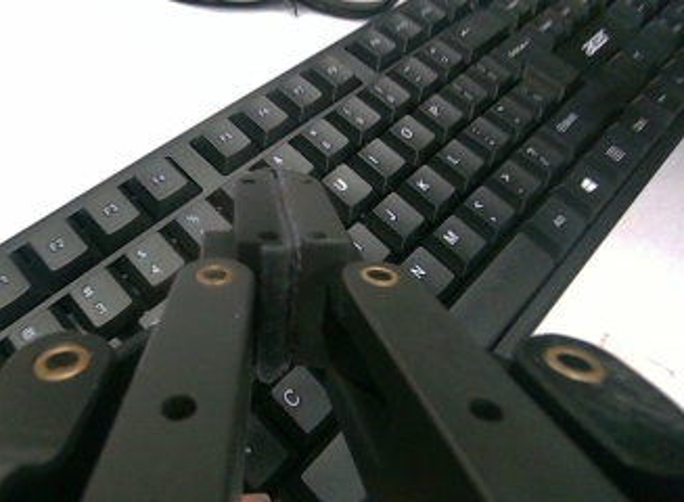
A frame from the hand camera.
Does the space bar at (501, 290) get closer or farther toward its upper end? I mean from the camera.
Farther.
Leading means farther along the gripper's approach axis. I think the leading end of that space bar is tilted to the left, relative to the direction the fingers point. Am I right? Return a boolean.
False
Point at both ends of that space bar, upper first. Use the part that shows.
(541, 244) and (464, 334)
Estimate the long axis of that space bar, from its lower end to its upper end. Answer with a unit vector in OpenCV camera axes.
(0.63, -0.58, 0.51)
